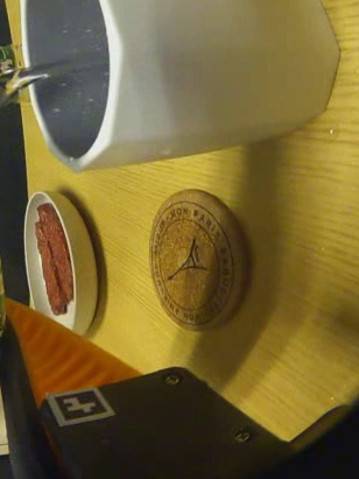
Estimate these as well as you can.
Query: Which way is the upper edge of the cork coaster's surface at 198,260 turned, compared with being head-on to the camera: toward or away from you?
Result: Toward.
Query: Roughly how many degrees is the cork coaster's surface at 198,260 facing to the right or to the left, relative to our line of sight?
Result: Left by 50°.
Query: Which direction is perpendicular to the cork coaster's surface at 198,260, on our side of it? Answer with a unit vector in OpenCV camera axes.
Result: x=-0.78, y=0.19, z=-0.59
